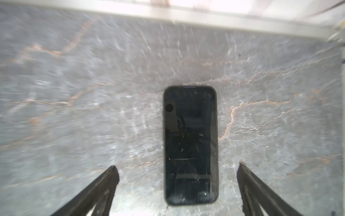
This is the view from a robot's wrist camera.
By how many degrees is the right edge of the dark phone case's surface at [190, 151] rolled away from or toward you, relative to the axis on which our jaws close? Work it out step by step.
Normal (right, down, forward): (-0.02, -0.02, -1.00)
Line between the fingertips: (1.00, 0.00, -0.02)
Result: 0 deg
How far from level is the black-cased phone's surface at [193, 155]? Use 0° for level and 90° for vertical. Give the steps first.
Normal (right, down, forward): (-0.03, -0.02, -1.00)
Up: (0.05, -0.02, -1.00)
Result: 4 deg
